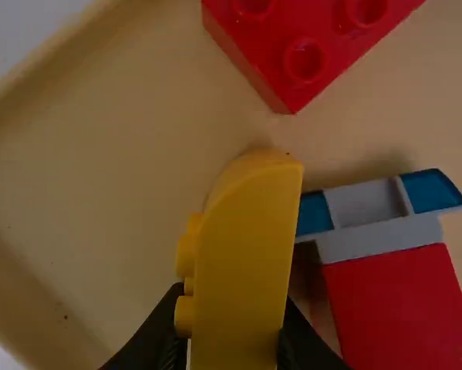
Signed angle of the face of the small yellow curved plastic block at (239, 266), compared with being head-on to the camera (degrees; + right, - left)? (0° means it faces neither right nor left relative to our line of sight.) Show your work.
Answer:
Normal (right, down, forward): (-0.01, 0.11, -0.99)
Result: 1
